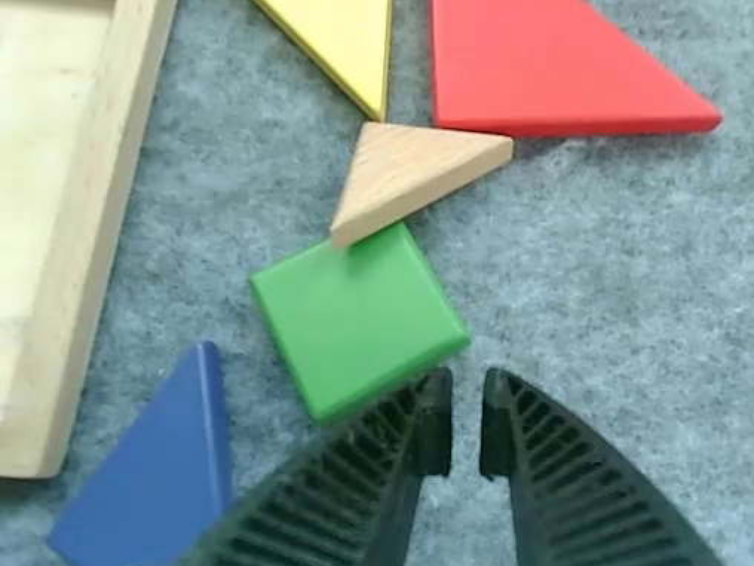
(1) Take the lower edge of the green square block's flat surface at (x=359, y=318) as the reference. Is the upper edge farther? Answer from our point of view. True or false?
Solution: true
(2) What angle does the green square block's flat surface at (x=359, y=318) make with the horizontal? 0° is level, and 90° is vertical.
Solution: 4 degrees
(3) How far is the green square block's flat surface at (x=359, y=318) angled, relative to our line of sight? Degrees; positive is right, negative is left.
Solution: -7
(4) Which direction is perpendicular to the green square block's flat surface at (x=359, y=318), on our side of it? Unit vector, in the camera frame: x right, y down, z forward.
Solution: (-0.10, -0.29, -0.95)
